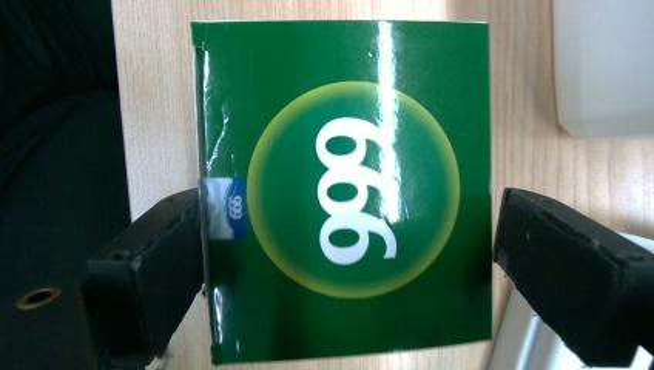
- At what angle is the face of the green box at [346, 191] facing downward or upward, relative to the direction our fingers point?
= 15 deg up
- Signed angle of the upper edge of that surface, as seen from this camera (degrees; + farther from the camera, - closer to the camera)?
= -4
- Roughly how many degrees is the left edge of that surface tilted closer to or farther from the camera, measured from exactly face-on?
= 7 deg closer
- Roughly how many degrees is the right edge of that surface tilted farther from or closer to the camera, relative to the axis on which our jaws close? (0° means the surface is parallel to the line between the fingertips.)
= 3 deg farther
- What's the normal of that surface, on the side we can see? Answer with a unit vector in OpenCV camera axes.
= x=0.07, y=0.04, z=-1.00
